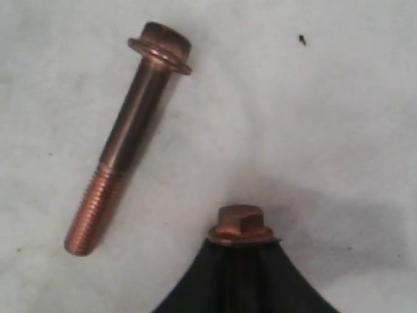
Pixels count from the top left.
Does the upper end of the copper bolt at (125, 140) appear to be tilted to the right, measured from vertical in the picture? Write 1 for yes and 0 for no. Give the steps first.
Ends: upper (171, 29); lower (77, 255)
Result: 1
